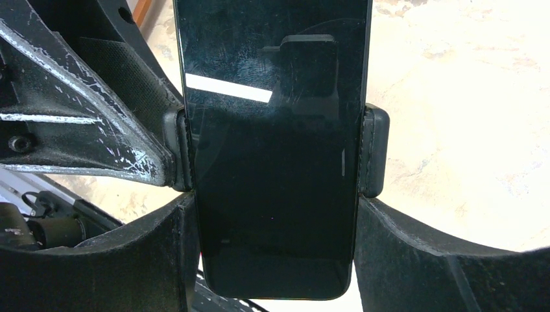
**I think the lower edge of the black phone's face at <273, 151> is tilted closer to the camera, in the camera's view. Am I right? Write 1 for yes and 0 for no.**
0

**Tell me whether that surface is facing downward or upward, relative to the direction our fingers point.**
upward

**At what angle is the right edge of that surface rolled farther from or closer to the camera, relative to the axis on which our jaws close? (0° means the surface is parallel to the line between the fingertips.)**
closer to the camera by 1°

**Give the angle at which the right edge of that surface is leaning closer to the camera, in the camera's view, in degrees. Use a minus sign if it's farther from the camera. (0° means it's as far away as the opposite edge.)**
3

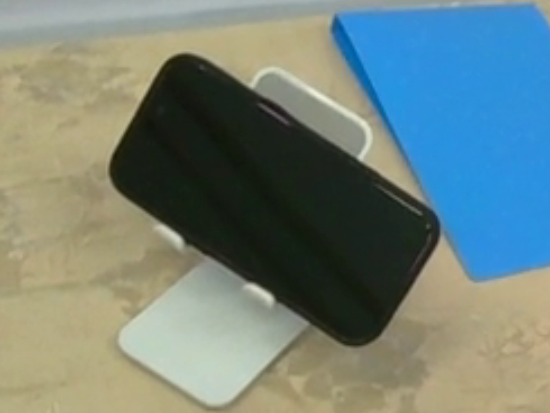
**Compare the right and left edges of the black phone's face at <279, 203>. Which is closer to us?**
the right edge

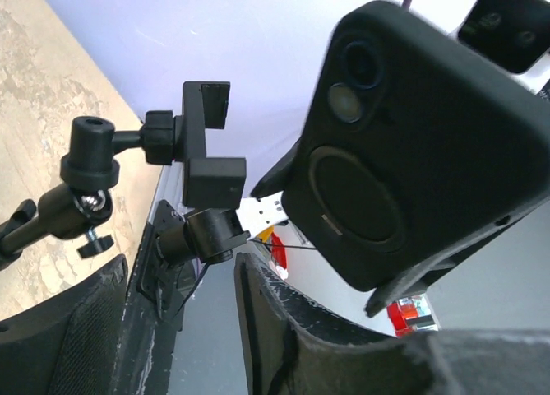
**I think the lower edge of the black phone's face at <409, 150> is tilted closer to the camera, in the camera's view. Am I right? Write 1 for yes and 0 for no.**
0

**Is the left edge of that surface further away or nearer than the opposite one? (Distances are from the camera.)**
further away

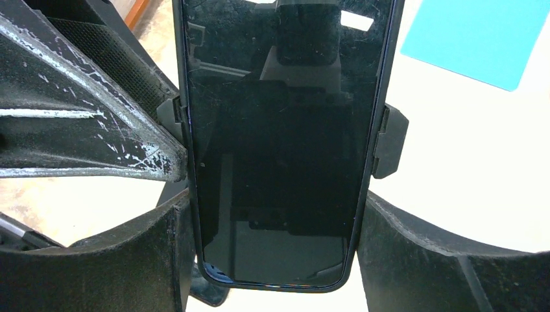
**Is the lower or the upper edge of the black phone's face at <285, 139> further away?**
the lower edge

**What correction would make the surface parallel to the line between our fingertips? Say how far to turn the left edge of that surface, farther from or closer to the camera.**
turn it closer to the camera by 2°

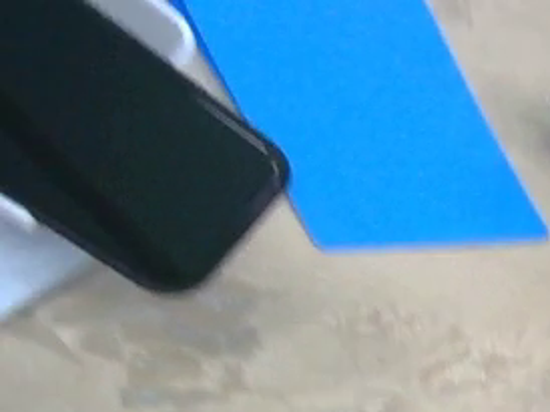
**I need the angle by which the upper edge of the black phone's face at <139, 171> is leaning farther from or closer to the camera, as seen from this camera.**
farther from the camera by 3°

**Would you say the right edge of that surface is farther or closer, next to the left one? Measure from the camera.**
closer

